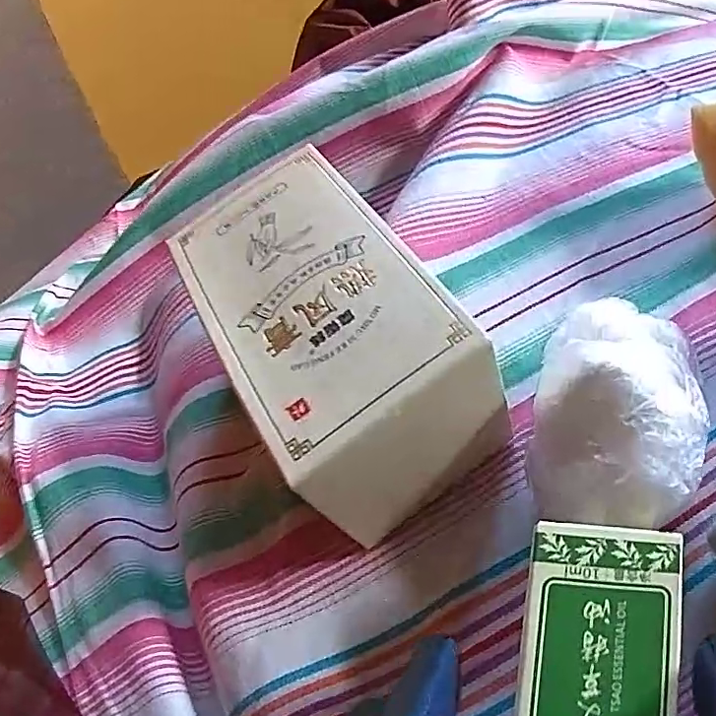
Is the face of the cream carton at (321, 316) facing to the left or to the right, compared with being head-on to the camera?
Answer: Left
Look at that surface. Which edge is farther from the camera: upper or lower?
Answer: Upper
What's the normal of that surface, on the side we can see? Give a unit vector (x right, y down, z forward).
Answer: x=-0.32, y=-0.50, z=-0.81
